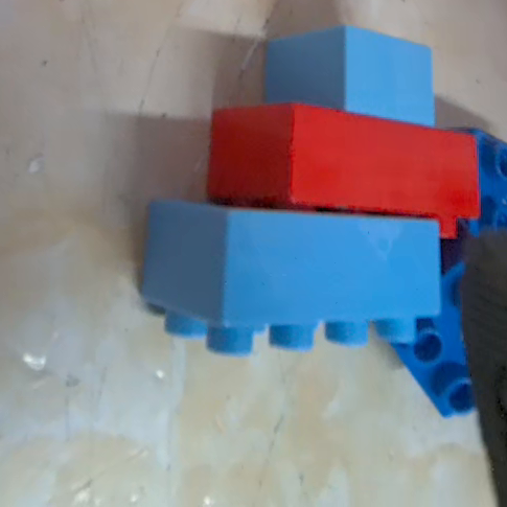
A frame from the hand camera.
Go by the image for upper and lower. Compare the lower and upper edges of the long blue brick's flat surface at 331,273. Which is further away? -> lower
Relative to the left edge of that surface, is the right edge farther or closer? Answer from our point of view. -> farther
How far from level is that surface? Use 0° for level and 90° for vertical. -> 3°
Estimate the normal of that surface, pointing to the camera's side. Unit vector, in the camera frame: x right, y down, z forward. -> x=0.61, y=0.15, z=-0.78
